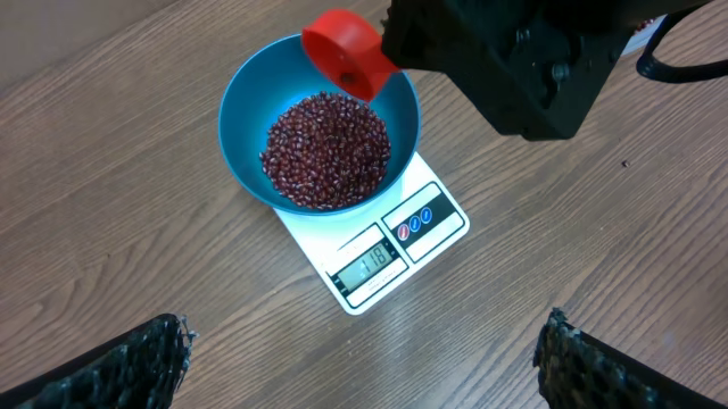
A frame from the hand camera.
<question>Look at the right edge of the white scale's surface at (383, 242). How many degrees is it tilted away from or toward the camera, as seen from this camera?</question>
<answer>7 degrees away</answer>
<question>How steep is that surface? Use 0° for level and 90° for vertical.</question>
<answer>6 degrees</answer>
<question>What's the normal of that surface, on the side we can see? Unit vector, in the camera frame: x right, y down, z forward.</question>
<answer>x=0.07, y=-0.18, z=-0.98</answer>
